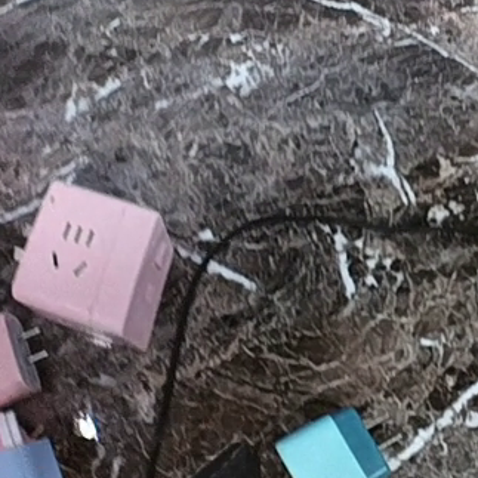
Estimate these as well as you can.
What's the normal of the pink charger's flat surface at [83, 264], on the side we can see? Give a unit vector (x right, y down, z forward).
x=0.00, y=-0.33, z=-0.94

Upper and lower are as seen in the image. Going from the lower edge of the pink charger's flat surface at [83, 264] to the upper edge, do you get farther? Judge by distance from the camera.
yes

